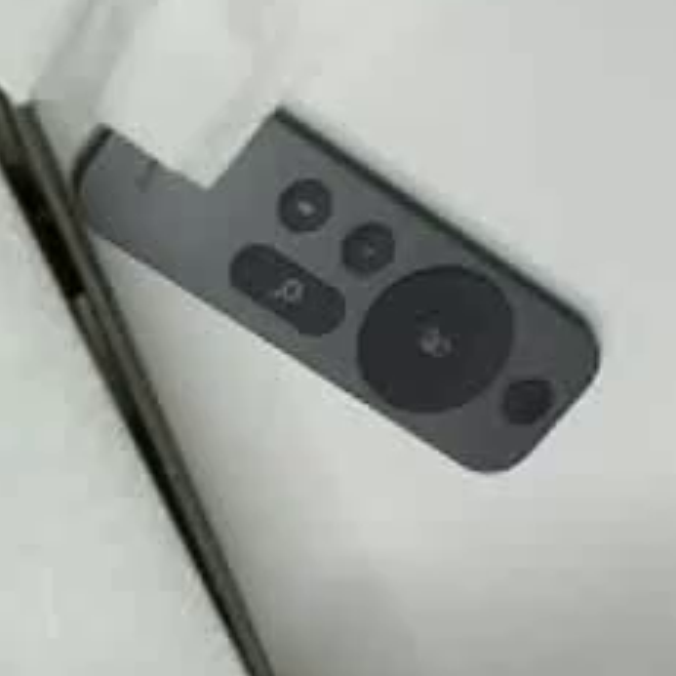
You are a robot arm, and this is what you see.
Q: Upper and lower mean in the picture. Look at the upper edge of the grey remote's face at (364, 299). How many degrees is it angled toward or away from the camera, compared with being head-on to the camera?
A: 22 degrees toward the camera
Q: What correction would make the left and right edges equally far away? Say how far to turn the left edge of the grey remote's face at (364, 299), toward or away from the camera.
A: turn it 13 degrees away from the camera
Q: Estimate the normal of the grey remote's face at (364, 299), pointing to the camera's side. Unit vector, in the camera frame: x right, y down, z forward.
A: [0.20, 0.37, -0.91]
